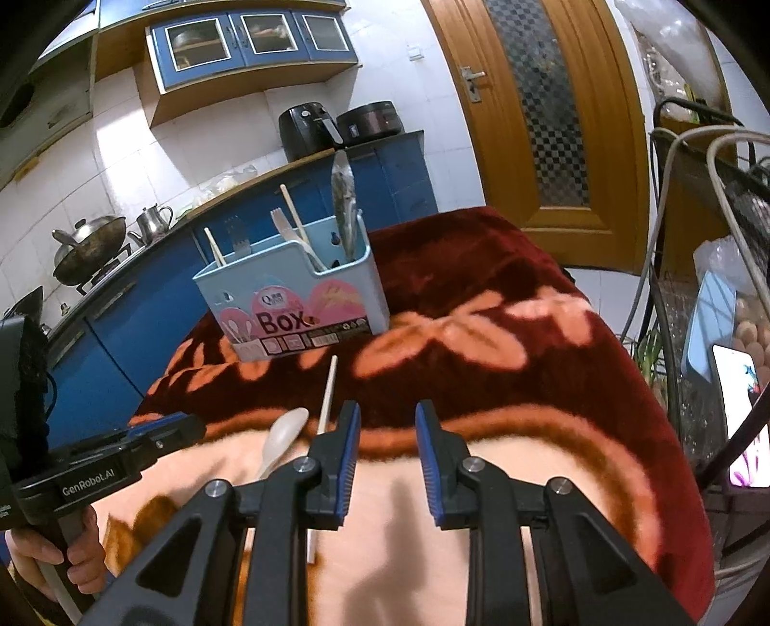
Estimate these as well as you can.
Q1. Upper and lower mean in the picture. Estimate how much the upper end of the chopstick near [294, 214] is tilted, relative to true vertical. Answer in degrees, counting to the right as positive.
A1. 0

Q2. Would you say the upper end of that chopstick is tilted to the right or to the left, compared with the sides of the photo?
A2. left

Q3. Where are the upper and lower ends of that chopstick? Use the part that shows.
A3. [281, 184] and [308, 244]

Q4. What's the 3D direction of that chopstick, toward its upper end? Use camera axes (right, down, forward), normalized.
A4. [-0.40, -0.90, -0.14]

